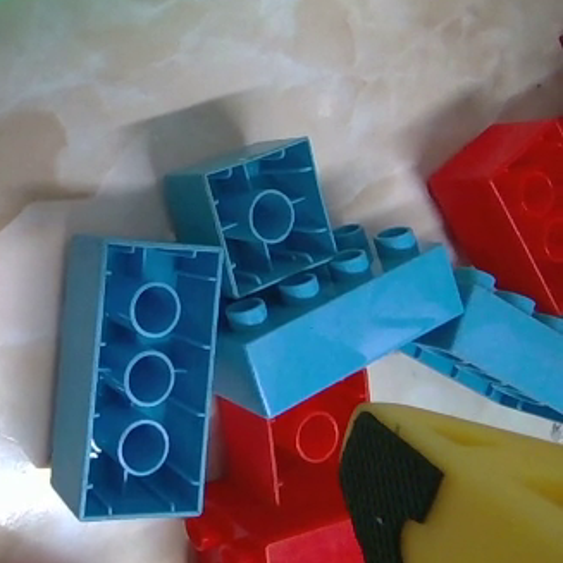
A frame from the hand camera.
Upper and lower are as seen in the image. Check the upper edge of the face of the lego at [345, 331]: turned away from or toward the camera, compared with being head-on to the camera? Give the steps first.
Normal (right, down, forward): [0.63, 0.11, -0.77]
Result: toward the camera
